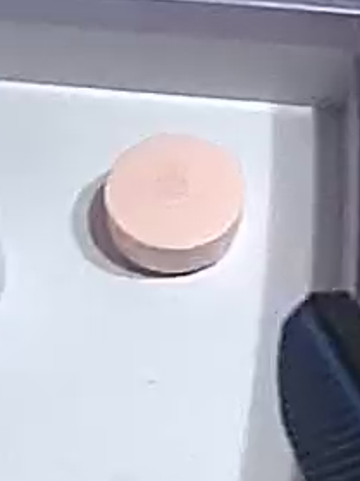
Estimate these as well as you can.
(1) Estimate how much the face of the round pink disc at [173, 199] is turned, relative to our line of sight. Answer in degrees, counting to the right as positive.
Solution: 2
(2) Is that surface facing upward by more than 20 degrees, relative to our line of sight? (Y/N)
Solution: Y
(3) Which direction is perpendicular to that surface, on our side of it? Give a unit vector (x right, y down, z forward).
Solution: (0.04, -0.46, -0.88)
